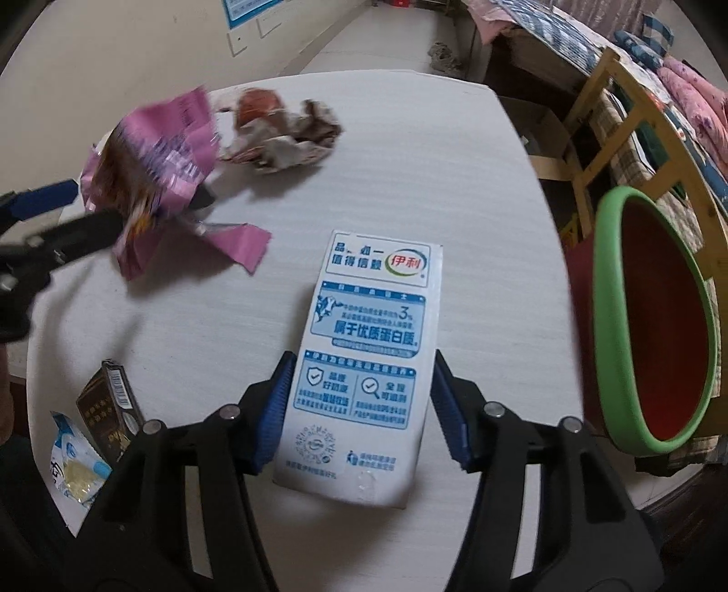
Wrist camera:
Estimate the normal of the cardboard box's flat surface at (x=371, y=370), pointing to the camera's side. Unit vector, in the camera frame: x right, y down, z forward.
(0.05, -0.30, -0.95)

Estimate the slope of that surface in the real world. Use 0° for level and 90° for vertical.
3°

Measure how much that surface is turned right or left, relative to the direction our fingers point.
right by 3°

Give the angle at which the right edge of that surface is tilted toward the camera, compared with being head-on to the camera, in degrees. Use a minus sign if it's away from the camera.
-4

